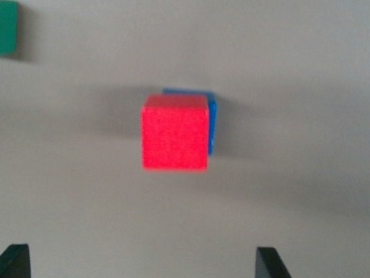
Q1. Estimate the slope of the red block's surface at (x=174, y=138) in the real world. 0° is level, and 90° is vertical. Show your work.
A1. Normal (right, down, forward): (0.00, 0.32, -0.95)
Up: (-0.03, 0.33, -0.94)
Result: 2 deg

